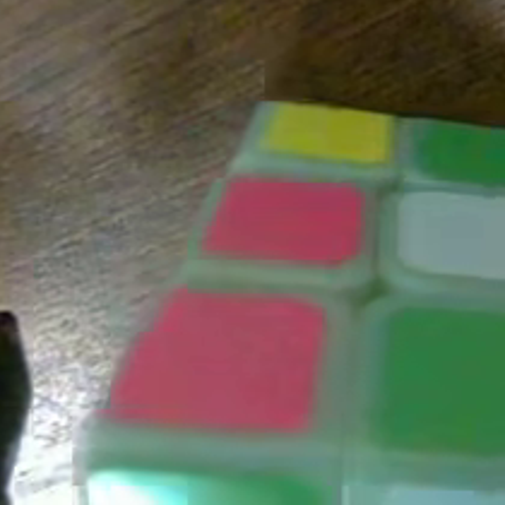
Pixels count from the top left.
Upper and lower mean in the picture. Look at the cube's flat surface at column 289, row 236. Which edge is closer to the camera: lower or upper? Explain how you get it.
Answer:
Normal (right, down, forward): x=0.02, y=-0.79, z=-0.61
Result: the lower edge
